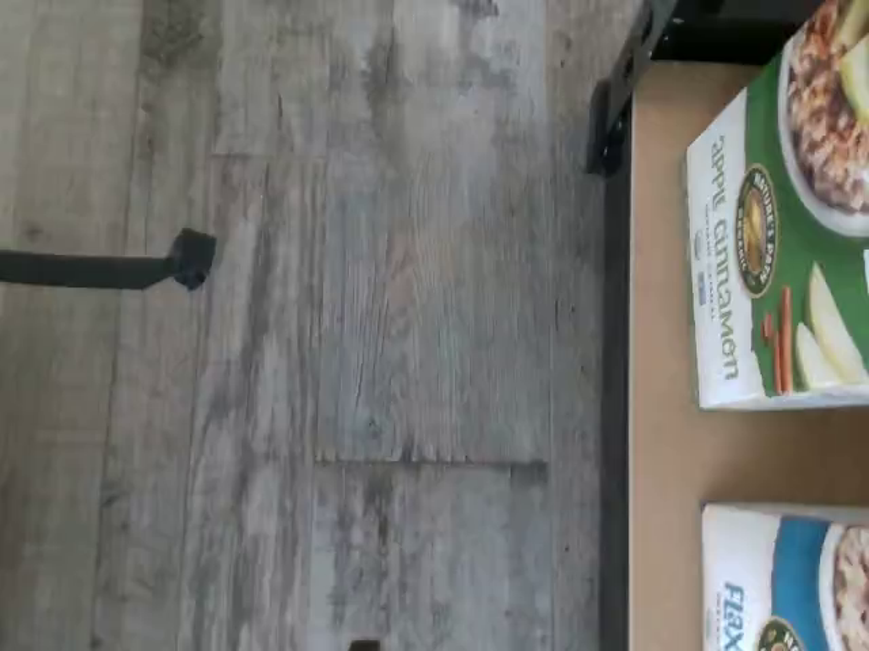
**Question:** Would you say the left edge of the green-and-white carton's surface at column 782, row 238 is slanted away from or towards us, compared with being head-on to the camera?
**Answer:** Away from us.

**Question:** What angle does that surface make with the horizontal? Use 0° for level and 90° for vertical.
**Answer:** 87 degrees.

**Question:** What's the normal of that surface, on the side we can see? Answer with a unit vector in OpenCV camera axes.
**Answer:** (-1.00, 0.01, -0.03)

